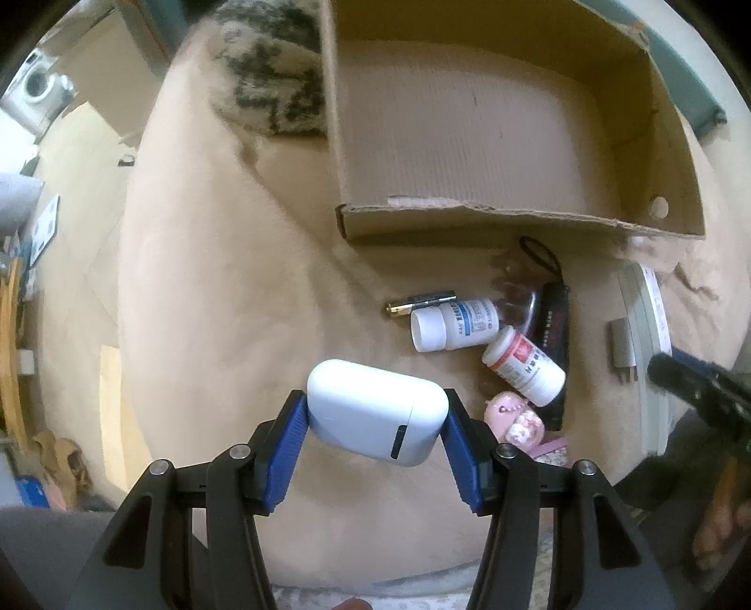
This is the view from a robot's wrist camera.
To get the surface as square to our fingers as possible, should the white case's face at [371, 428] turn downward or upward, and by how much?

Turn it 7 degrees up.

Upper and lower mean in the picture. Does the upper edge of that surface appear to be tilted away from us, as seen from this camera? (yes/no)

No.

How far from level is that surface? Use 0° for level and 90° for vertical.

33 degrees.

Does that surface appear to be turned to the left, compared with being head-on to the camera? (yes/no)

Yes.

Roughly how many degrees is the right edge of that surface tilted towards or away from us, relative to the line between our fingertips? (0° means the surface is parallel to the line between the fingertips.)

13 degrees towards.

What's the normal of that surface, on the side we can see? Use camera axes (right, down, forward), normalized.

x=-0.21, y=0.33, z=-0.92

